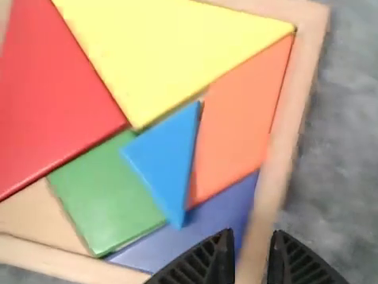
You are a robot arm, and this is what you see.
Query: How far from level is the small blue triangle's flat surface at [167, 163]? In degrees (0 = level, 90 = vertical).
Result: 3°.
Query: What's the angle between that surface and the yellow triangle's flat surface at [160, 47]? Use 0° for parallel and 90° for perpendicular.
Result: 4°.
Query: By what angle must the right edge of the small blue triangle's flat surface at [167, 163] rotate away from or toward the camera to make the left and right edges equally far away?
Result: Turn it 14° away from the camera.
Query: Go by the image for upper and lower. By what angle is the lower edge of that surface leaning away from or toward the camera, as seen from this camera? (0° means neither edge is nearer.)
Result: 3° toward the camera.
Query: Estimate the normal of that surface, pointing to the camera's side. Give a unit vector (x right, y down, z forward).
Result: x=-0.18, y=-0.10, z=-0.98
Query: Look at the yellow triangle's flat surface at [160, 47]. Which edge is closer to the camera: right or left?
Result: The right edge.
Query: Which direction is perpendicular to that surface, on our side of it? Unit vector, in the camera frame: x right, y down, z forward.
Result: x=-0.16, y=-0.03, z=-0.99
